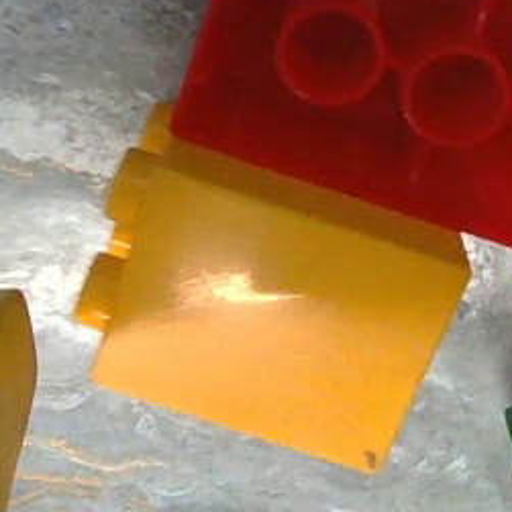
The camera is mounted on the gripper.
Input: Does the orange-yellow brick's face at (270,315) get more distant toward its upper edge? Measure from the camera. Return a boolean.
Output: false
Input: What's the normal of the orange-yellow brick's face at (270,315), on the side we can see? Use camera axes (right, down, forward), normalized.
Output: x=-0.09, y=0.50, z=-0.86
